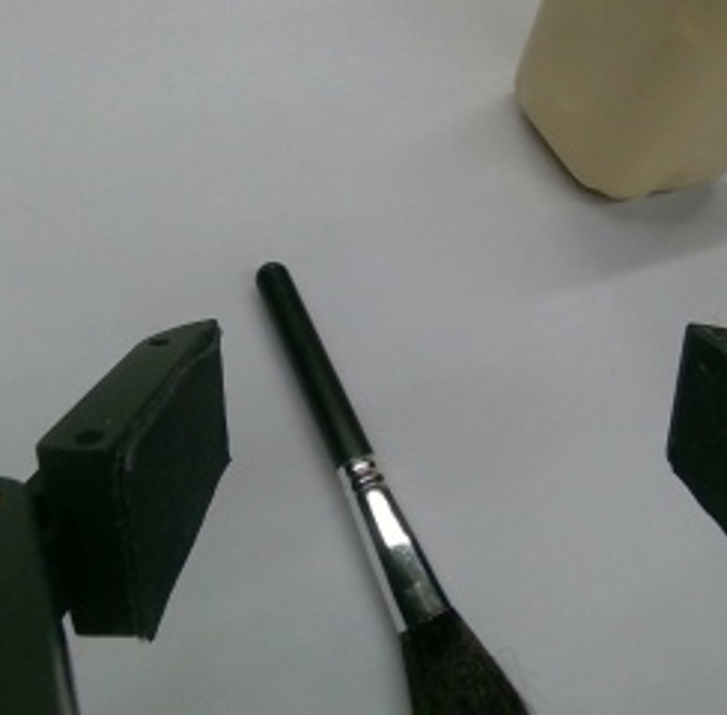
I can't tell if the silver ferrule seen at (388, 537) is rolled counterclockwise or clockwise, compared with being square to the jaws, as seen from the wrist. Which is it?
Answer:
counterclockwise
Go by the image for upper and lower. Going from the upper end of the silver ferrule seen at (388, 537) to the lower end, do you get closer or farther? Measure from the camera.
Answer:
closer
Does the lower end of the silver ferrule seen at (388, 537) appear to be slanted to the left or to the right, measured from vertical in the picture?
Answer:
to the right
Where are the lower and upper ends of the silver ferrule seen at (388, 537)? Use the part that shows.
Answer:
(424, 620) and (354, 459)
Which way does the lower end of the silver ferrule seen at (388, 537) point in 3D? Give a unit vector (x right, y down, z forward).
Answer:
x=0.39, y=0.80, z=-0.45
